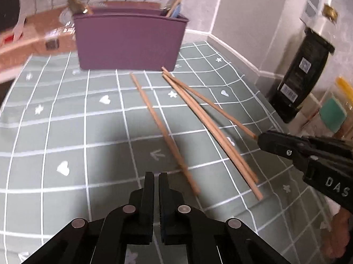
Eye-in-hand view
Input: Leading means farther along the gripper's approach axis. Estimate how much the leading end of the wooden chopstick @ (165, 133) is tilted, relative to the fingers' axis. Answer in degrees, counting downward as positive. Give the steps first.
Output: Ends: upper (130, 73); lower (198, 194)
Axis, lower to upper (right, down, forward): x=-0.45, y=-0.75, z=0.49
Fingers: x=-0.14, y=-0.25, z=0.96
Result: -39
